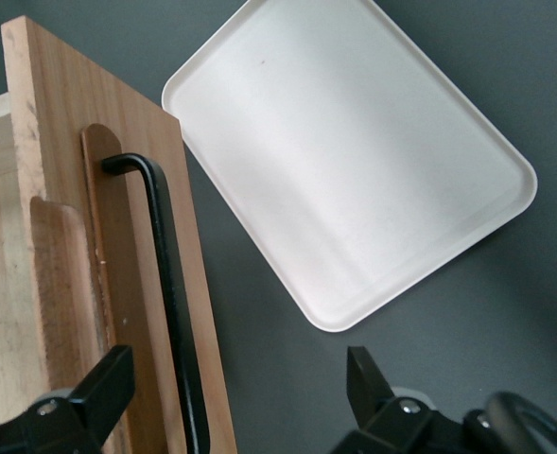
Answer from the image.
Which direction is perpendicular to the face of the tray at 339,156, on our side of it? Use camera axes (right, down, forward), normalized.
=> x=-0.26, y=-0.03, z=-0.96
